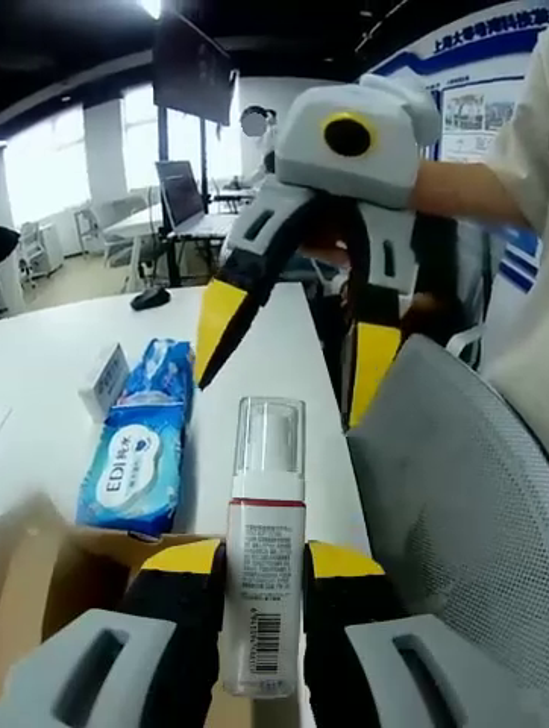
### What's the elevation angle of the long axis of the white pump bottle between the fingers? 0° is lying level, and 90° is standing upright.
23 degrees

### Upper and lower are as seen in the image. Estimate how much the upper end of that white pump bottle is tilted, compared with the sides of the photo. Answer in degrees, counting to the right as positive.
4

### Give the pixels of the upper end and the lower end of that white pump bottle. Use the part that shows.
column 275, row 398 and column 255, row 699

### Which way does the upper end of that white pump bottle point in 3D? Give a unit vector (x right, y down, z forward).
x=0.05, y=-0.86, z=0.51

